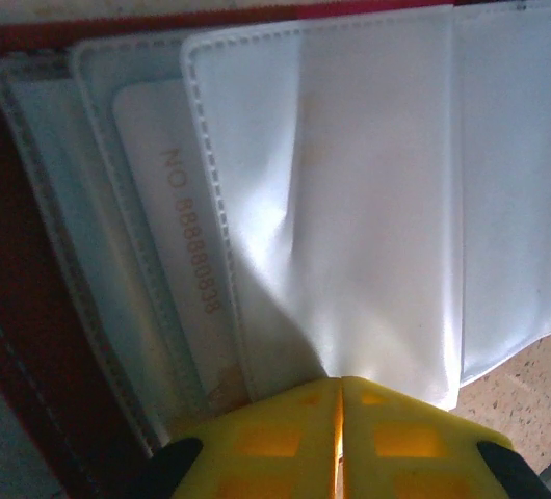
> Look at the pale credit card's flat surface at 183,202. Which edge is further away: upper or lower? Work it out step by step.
Normal (right, down, forward): x=0.31, y=0.29, z=-0.91
Result: lower
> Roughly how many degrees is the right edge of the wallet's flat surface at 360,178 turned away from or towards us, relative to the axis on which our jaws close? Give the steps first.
Normal (right, down, forward): x=0.47, y=0.24, z=-0.85
Line between the fingertips: x=0.99, y=0.00, z=-0.16
Result: 37° away
